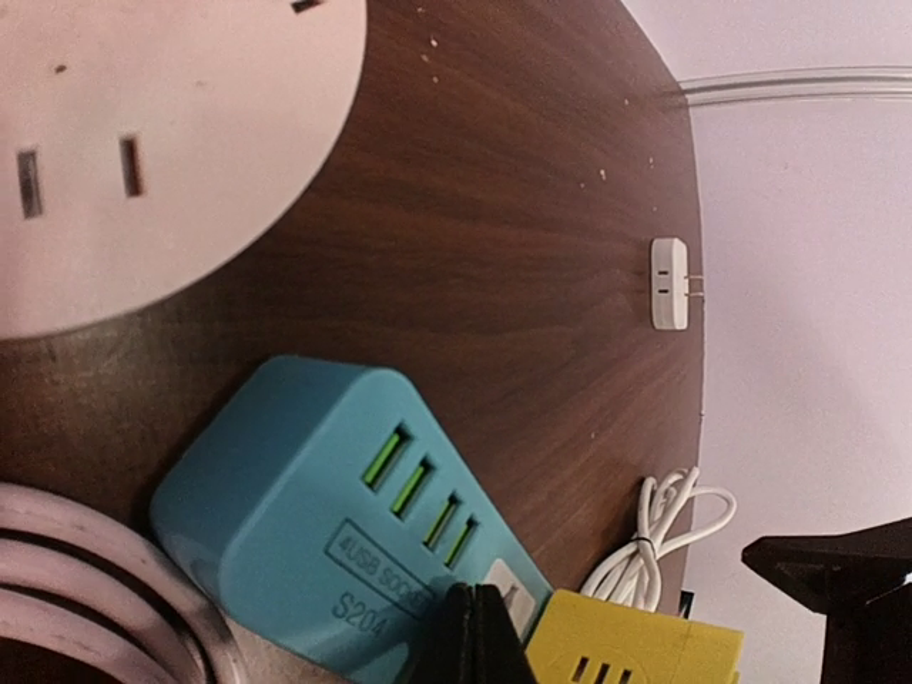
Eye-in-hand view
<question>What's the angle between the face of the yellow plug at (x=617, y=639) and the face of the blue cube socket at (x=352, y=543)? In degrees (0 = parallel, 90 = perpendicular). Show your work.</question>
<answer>Normal (right, down, forward): (-0.38, -0.78, -0.49)
Other normal: (0.79, 0.02, -0.62)
Result: 89 degrees</answer>
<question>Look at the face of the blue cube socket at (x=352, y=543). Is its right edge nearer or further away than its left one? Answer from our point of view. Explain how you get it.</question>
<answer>Normal (right, down, forward): (0.79, 0.02, -0.62)
Result: Further away</answer>
